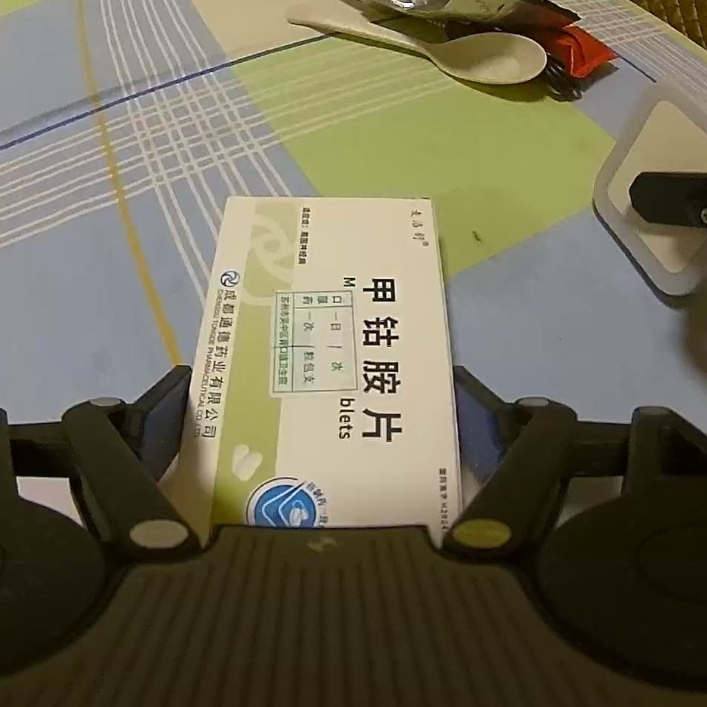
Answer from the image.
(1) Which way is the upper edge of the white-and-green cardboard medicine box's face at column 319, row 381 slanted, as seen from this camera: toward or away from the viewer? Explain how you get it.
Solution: Normal (right, down, forward): (0.02, -0.46, -0.89)
Result: away from the viewer
